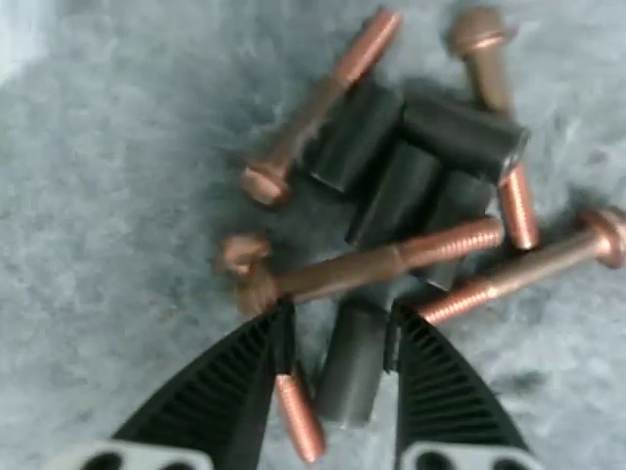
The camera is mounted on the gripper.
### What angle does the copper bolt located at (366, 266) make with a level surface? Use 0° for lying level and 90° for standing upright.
7°

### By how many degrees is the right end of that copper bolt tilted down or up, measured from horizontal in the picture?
up by 15°

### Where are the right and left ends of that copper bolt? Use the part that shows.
(502, 230) and (237, 301)

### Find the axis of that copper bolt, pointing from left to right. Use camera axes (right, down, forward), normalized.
x=0.95, y=-0.27, z=-0.15

